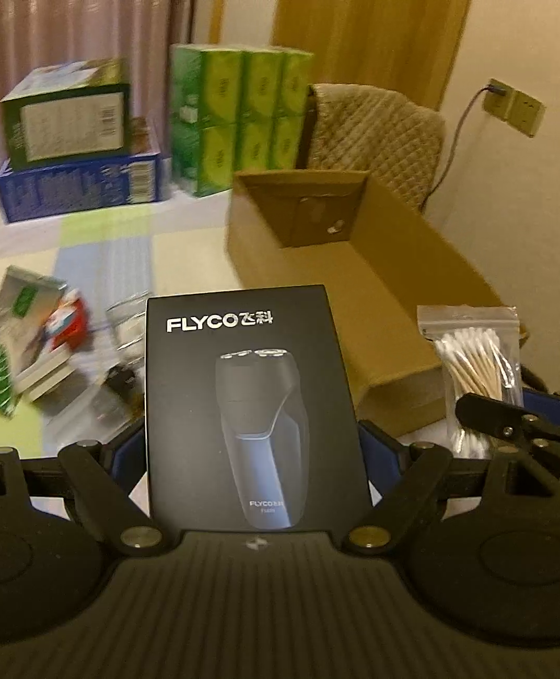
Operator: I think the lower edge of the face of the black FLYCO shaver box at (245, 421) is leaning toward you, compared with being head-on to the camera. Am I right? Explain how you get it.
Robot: Normal (right, down, forward): [0.09, -0.47, -0.88]
Result: yep
